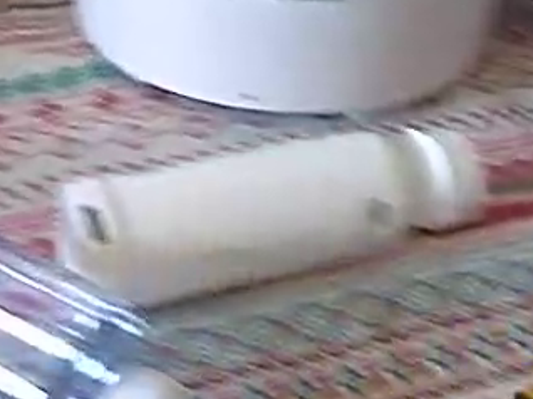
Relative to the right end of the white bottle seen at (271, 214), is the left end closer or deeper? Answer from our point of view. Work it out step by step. Ends: left (59, 265); right (485, 169)
Axis, right to left (right, down, forward): (-0.91, 0.19, -0.37)
Result: closer
